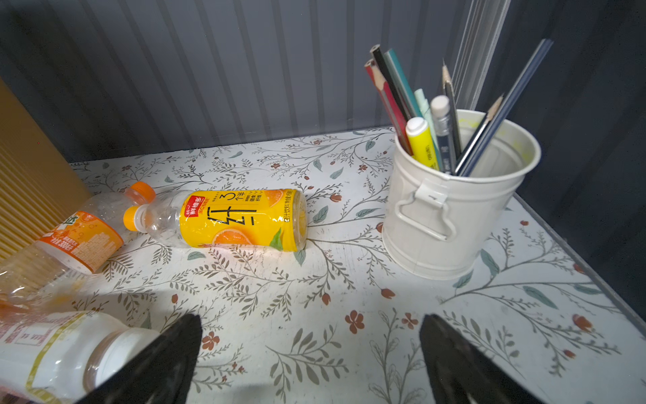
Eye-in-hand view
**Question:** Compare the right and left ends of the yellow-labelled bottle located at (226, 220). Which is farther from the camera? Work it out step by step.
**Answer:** Ends: left (123, 224); right (306, 217)
Axis, right to left (right, down, forward): (-0.98, 0.05, 0.17)
Result: the left end

